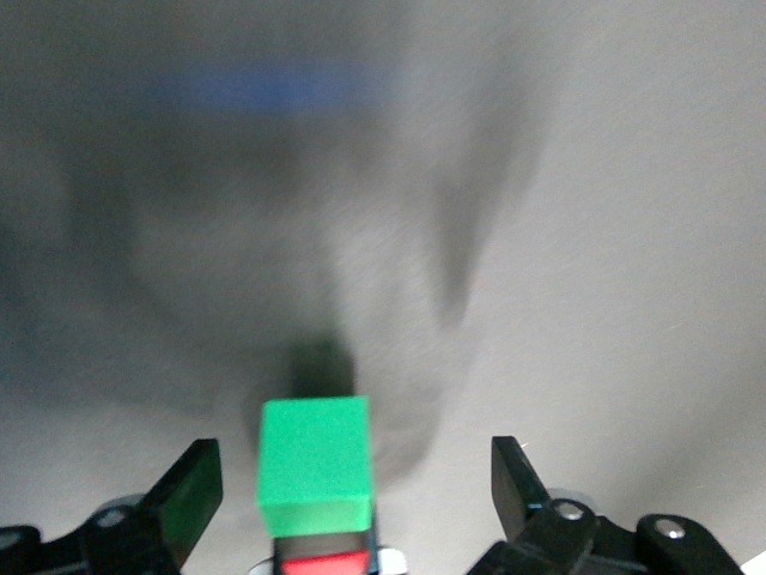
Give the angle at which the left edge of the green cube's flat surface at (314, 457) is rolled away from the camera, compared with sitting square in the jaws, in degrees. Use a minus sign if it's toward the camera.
-5
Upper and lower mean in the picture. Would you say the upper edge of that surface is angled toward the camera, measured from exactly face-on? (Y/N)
N
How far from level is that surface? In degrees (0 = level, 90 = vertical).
85 degrees
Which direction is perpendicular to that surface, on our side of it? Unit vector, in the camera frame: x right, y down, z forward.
x=0.07, y=-0.71, z=-0.70
